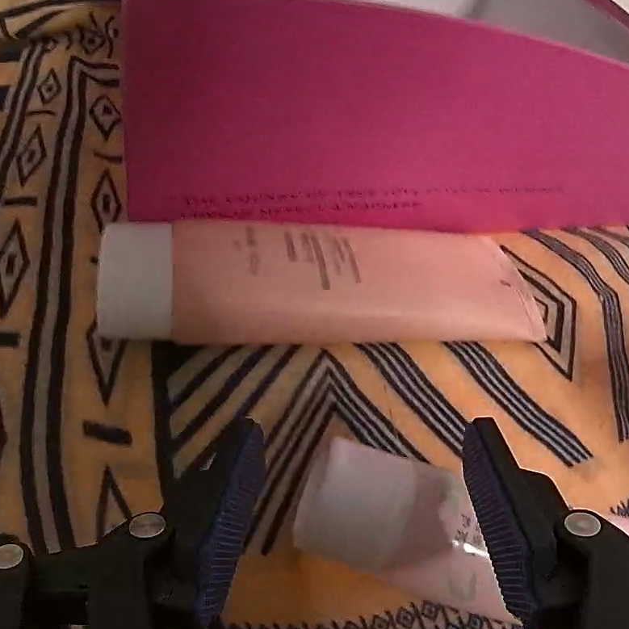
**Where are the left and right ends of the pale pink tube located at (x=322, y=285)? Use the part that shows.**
(x=97, y=281) and (x=547, y=292)

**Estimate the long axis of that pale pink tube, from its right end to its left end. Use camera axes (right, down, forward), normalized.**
[-0.92, 0.00, -0.38]

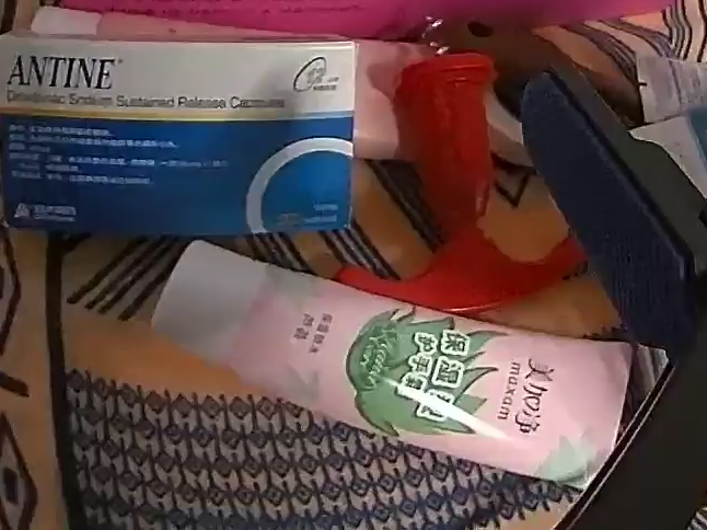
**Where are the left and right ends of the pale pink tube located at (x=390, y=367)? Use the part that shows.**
(x=164, y=286) and (x=625, y=411)

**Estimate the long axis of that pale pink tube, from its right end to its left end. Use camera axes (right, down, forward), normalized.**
[-0.92, -0.35, -0.19]

